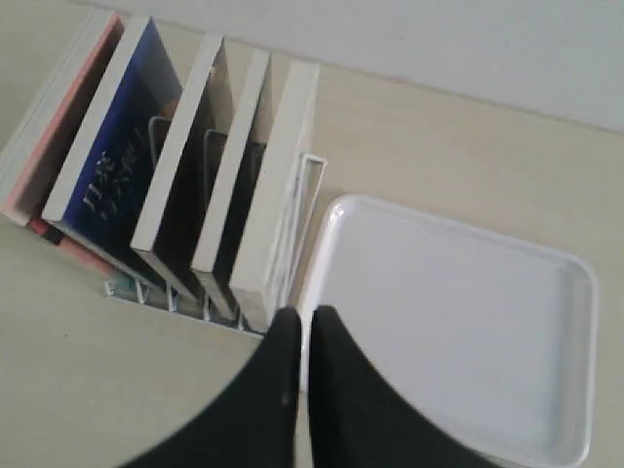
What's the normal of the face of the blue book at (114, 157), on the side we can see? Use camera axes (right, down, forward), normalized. (0.98, 0.18, -0.12)
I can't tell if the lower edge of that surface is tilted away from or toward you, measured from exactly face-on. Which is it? Away.
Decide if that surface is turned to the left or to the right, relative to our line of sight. Right.
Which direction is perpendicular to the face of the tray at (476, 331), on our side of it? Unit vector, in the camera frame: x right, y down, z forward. (0.02, -0.33, -0.94)
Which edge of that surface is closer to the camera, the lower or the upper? Lower.
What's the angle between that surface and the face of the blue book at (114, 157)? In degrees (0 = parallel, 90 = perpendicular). 86°.
